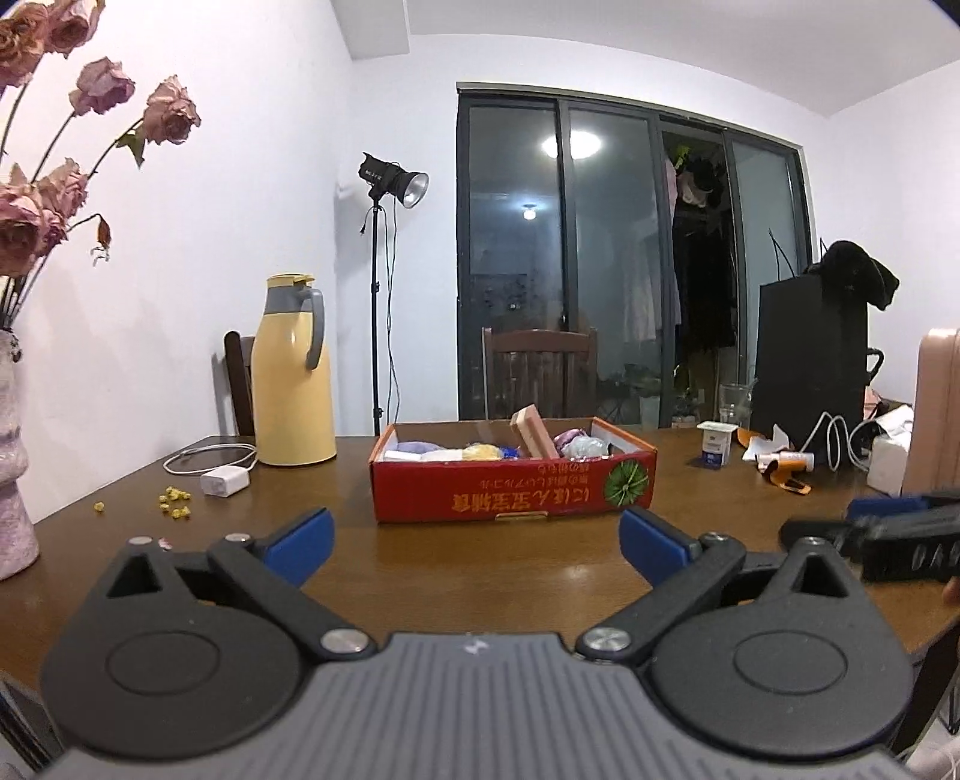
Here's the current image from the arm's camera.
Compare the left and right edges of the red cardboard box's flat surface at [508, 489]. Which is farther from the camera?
The right edge
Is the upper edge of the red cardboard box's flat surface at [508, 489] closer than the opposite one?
Yep
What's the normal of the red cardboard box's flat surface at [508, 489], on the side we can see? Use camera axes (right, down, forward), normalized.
(0.09, 0.17, -0.98)
